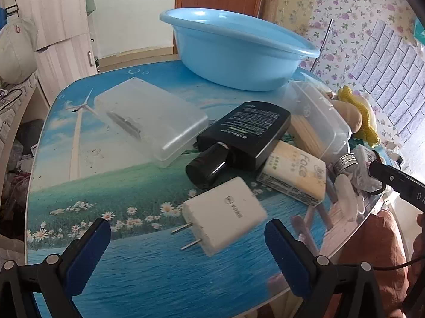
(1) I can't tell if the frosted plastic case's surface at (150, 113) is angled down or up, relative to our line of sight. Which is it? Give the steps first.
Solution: Normal (right, down, forward): (0.18, -0.58, -0.79)
Result: up
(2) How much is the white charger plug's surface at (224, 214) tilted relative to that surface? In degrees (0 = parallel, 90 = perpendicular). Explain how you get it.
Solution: Normal (right, down, forward): (0.16, -0.59, -0.79)
Other normal: (0.18, -0.58, -0.79)
Result: 1 degree
